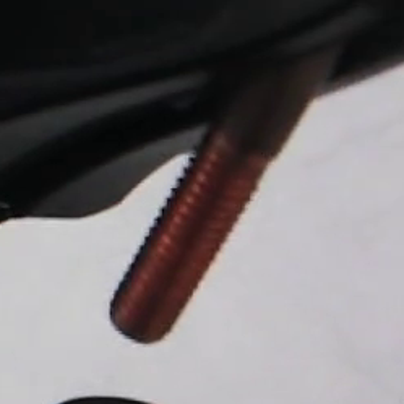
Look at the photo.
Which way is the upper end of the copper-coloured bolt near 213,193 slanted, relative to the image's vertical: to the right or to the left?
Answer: Right.
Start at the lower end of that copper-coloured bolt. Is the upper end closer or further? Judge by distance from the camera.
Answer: Closer.
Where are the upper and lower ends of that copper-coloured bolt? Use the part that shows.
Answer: 309,35 and 126,335
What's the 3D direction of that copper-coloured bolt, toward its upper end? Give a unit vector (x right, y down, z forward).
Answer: x=0.50, y=-0.83, z=-0.26
